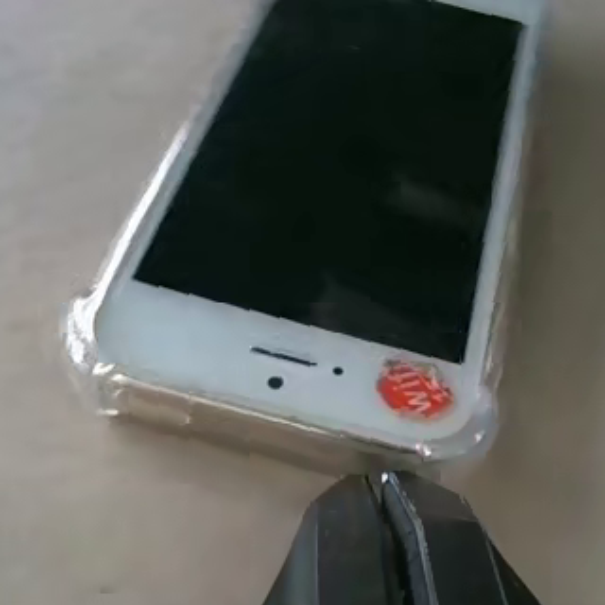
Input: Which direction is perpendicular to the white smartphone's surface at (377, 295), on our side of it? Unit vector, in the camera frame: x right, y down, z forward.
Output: (0.04, -0.62, -0.78)
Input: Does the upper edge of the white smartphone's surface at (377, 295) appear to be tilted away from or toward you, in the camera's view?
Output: Away from me.
